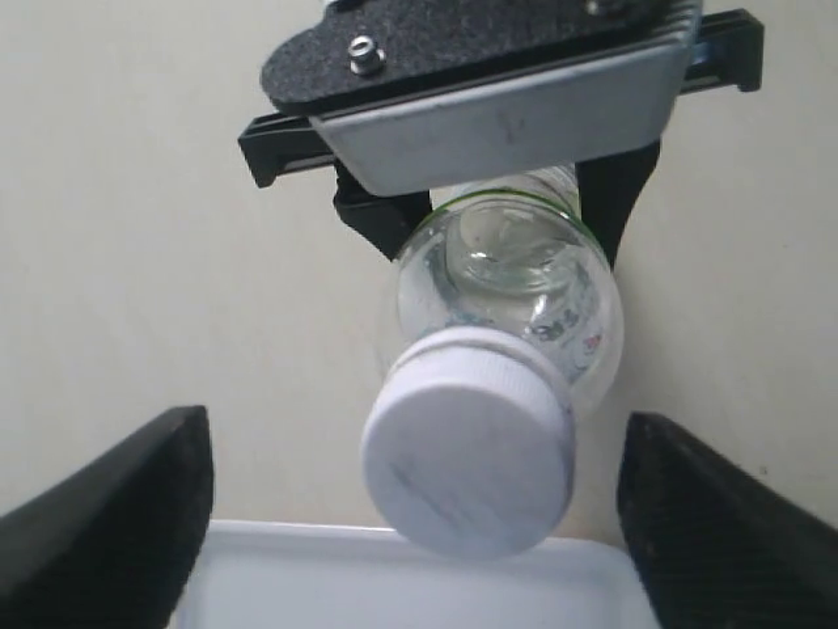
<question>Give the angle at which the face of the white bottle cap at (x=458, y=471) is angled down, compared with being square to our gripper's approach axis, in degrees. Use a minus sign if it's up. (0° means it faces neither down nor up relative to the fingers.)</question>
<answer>0</answer>
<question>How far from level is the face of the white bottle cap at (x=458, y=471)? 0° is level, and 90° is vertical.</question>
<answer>23°.</answer>
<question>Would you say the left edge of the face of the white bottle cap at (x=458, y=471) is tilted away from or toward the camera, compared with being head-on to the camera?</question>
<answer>Away from the camera.</answer>
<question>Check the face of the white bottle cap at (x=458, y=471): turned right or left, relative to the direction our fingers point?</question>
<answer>Left.</answer>
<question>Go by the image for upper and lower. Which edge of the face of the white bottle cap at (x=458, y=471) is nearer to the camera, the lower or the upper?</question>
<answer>The upper edge.</answer>
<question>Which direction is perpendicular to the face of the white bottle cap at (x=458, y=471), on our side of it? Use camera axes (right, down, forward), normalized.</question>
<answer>[-0.26, 0.38, -0.89]</answer>
